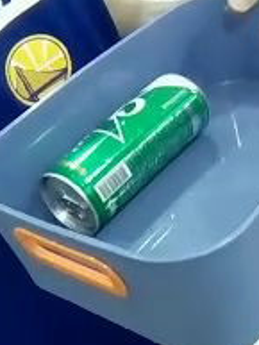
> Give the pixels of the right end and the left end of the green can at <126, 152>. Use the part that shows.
<198, 87> and <57, 219>
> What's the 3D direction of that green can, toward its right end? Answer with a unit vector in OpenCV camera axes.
x=0.62, y=-0.62, z=0.48
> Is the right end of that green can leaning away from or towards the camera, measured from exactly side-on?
away
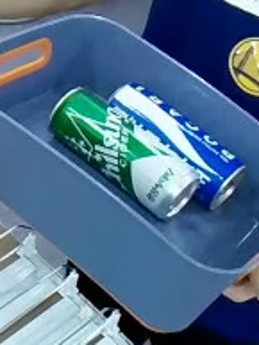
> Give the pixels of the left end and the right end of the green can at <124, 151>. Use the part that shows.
<59, 102> and <188, 203>
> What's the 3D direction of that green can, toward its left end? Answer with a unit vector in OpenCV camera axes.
x=-0.73, y=-0.60, z=0.32
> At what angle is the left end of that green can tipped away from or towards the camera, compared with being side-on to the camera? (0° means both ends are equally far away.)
21° away
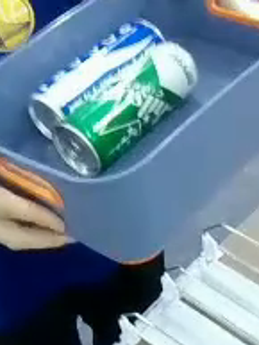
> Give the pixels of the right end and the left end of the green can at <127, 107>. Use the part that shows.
<190, 55> and <66, 162>
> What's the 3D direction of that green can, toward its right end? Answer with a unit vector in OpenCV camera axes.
x=0.66, y=-0.64, z=0.40
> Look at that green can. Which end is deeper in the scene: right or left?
right
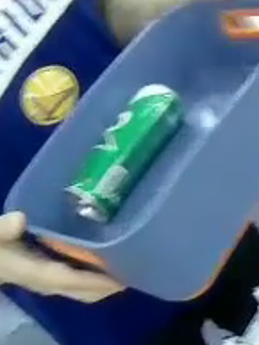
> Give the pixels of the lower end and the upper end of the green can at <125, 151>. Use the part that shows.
<80, 215> and <173, 90>
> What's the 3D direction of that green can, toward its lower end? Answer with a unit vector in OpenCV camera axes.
x=-0.56, y=0.77, z=-0.30
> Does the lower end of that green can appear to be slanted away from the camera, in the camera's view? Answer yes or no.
no
